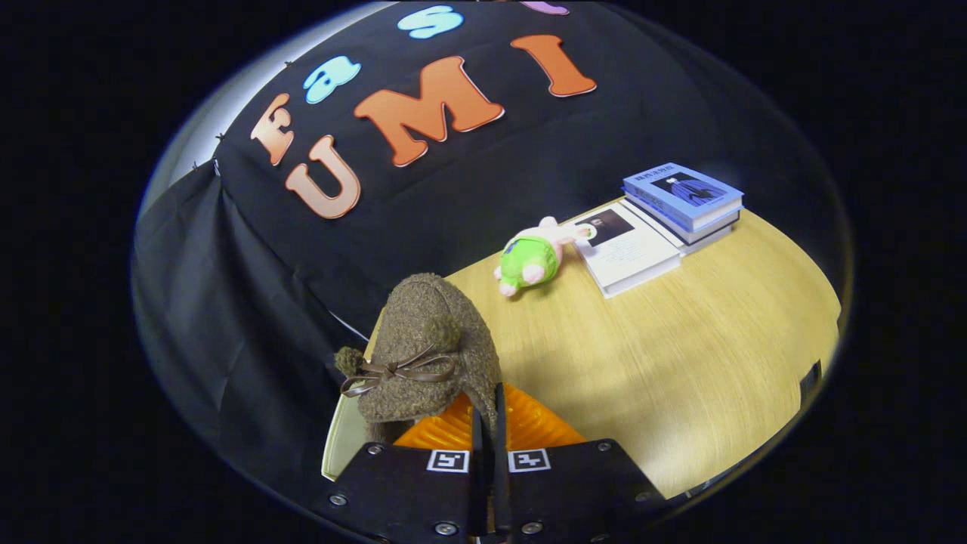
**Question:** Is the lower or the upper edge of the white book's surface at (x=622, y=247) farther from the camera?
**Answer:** upper

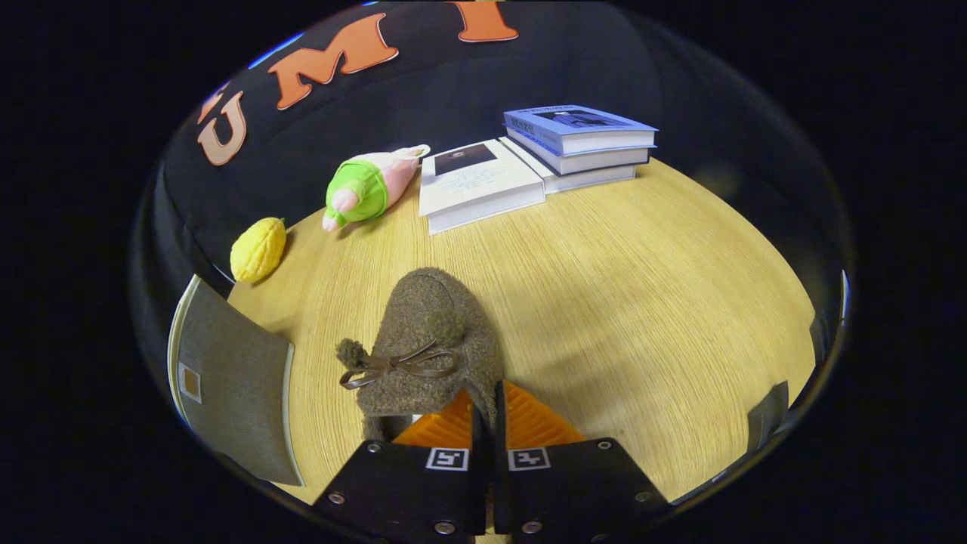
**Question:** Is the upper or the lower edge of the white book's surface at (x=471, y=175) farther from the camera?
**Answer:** upper

